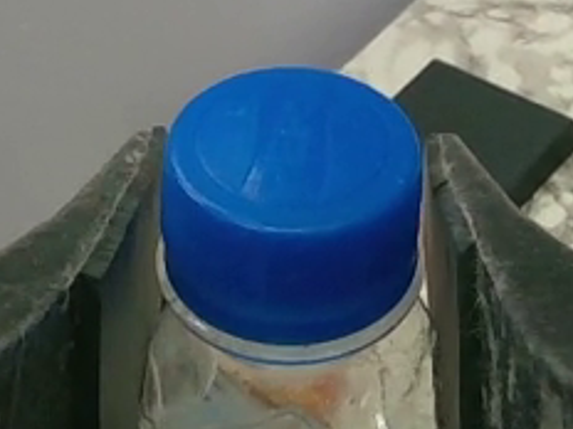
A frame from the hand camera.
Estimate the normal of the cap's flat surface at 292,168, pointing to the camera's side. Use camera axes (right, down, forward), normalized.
(-0.04, -0.65, -0.76)
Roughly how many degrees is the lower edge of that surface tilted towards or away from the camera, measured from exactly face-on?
43 degrees towards
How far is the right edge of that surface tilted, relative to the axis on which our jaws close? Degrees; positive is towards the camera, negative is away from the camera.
-1
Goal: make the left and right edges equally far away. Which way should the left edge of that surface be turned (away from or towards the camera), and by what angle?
Turn it 3 degrees towards the camera
